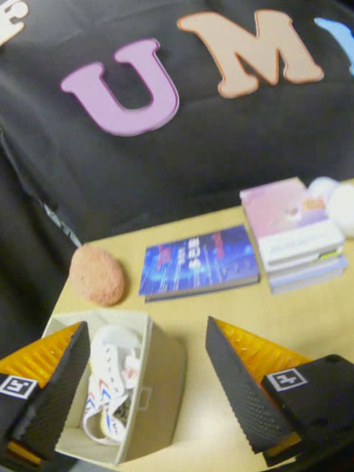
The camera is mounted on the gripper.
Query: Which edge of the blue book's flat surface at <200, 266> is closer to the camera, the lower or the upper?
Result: Lower.
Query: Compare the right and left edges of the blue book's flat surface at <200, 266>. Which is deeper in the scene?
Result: Left.
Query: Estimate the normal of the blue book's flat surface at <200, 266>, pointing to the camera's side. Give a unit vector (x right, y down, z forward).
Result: x=-0.33, y=-0.73, z=-0.60
